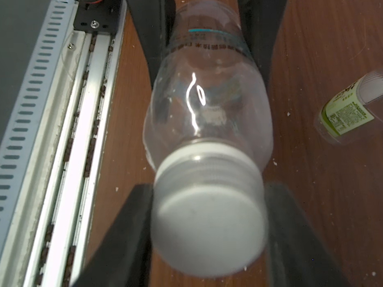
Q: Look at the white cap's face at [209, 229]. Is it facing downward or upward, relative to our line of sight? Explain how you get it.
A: Normal (right, down, forward): [-0.04, 0.55, -0.83]
Result: Down
